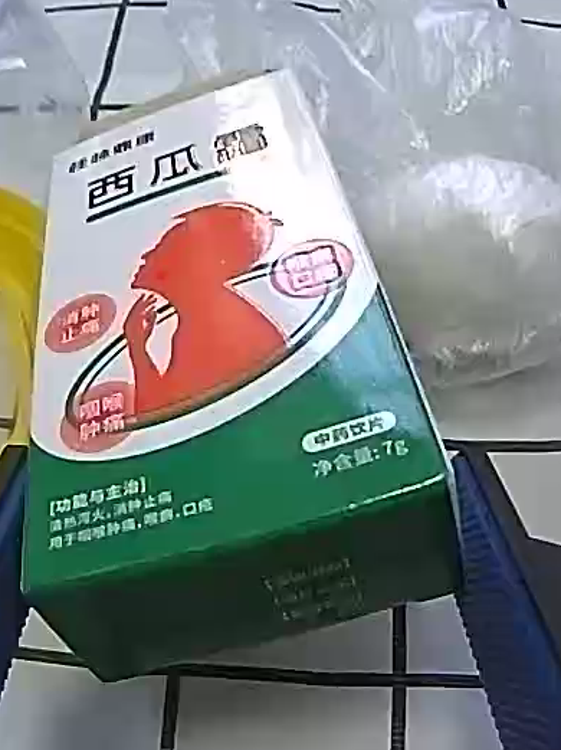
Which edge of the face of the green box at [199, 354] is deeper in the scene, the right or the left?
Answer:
Left.
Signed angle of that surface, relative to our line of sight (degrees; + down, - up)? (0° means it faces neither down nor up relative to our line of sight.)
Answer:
-41
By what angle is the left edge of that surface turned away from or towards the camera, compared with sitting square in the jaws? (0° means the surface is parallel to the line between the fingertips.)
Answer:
Away by 13°.
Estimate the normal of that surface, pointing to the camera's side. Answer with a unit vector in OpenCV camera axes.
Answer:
[-0.20, -0.61, -0.77]
